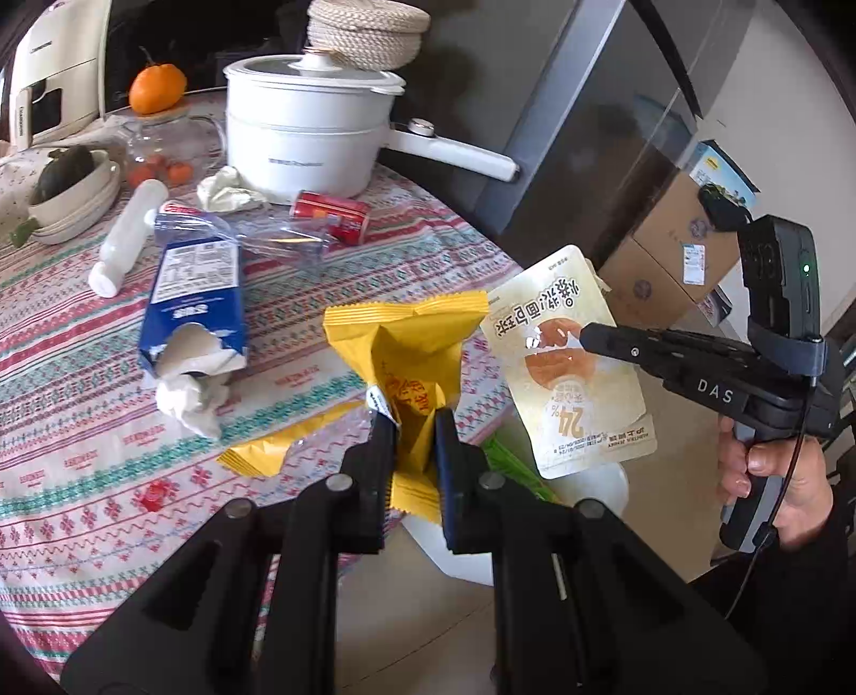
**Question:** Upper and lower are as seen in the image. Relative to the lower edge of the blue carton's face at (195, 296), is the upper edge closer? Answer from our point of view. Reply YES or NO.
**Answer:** NO

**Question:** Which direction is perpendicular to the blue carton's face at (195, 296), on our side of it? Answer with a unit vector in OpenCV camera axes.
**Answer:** (0.21, -0.71, -0.68)

